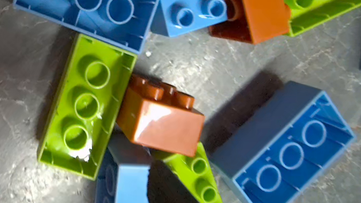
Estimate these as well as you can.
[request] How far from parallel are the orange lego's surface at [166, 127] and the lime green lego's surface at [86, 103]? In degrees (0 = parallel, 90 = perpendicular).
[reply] 1°
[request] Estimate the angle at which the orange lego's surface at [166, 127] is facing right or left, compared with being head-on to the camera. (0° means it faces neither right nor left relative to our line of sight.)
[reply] right by 28°
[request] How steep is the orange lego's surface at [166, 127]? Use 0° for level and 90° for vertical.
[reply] 0°
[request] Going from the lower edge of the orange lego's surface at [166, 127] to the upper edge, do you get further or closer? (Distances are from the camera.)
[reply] closer
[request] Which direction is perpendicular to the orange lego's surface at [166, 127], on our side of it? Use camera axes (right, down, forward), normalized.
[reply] (0.48, 0.29, -0.83)
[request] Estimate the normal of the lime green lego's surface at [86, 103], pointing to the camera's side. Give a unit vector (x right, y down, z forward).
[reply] (0.47, 0.31, -0.83)
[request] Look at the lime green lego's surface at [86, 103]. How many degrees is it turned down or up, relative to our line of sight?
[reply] down by 20°
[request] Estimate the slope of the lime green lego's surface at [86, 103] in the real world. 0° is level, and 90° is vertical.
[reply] 1°
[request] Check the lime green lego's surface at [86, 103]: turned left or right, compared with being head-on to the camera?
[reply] right
